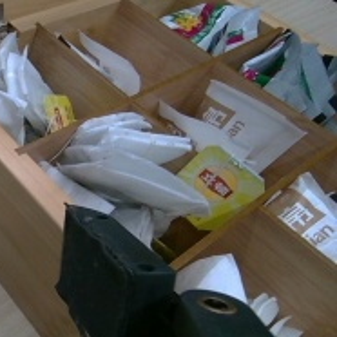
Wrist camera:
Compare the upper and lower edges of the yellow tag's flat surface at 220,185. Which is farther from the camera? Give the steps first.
Normal (right, down, forward): x=-0.30, y=0.18, z=-0.94
Result: the lower edge

